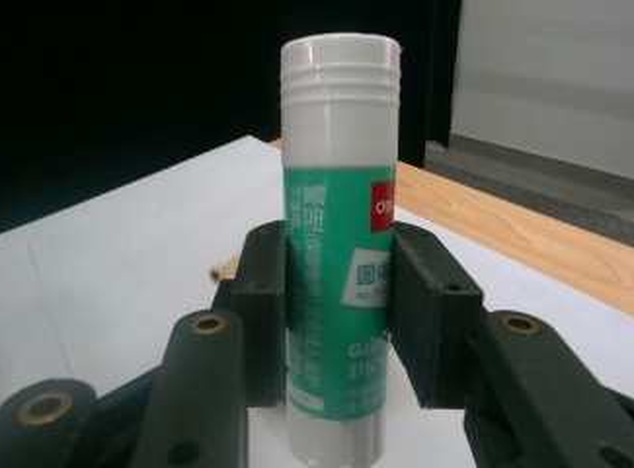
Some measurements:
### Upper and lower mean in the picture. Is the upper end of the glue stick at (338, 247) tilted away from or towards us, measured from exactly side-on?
towards

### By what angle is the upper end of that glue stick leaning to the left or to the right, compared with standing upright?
5° right

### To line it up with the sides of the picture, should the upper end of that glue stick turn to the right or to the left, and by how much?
turn it 1° right

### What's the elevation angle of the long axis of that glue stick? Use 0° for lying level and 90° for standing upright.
64°

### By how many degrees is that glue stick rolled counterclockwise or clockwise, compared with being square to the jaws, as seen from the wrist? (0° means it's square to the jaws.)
2° CCW

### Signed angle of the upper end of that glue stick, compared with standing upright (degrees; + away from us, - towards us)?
26

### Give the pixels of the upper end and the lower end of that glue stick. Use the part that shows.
(333, 34) and (342, 467)

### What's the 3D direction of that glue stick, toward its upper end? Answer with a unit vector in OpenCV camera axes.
(-0.03, -0.98, -0.17)

